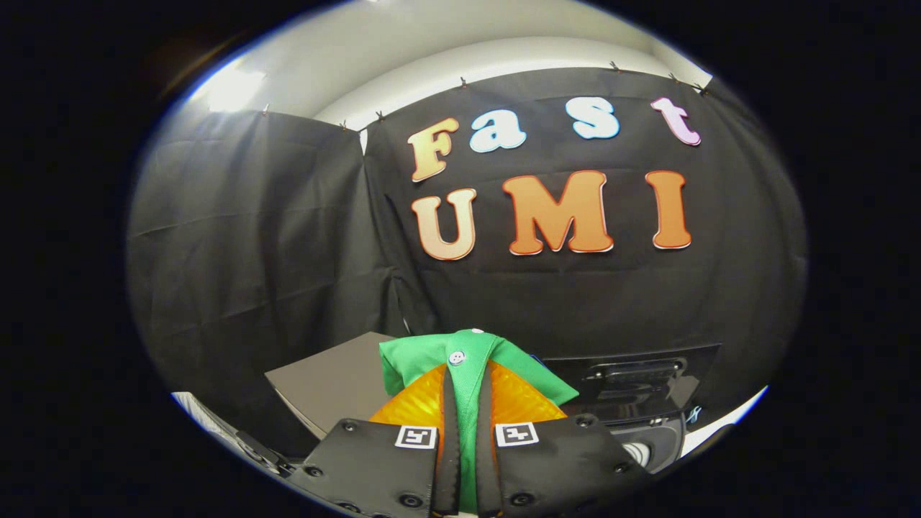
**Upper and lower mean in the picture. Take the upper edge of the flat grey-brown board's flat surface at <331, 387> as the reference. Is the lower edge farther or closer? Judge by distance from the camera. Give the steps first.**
Normal (right, down, forward): [-0.03, -0.99, -0.10]
Result: Closer

